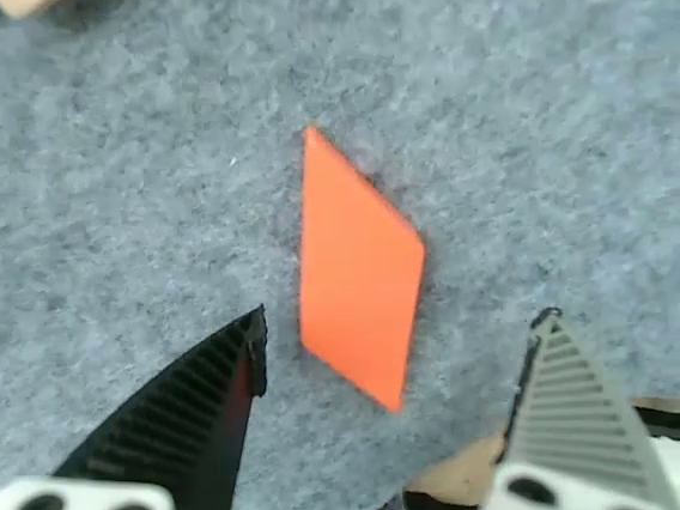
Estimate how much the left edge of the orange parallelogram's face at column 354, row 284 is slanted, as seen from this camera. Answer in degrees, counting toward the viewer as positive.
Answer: 7
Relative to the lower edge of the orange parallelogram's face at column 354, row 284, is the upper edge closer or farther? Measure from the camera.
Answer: closer
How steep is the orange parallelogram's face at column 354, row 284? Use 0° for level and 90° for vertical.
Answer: 2°
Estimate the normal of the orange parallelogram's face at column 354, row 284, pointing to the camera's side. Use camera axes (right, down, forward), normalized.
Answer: (0.09, 0.47, -0.88)
